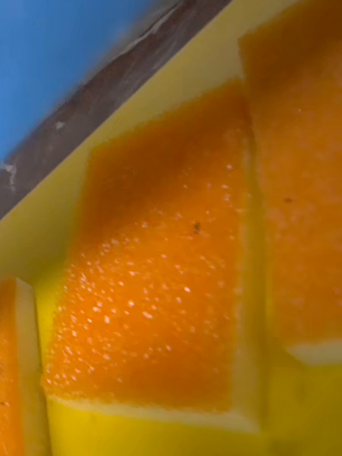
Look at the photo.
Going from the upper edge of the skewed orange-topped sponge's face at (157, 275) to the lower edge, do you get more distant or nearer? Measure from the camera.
nearer
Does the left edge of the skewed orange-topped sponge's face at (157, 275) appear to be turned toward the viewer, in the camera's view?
no
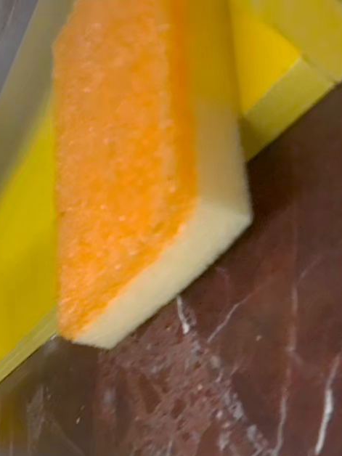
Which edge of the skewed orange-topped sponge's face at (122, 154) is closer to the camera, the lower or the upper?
the lower edge
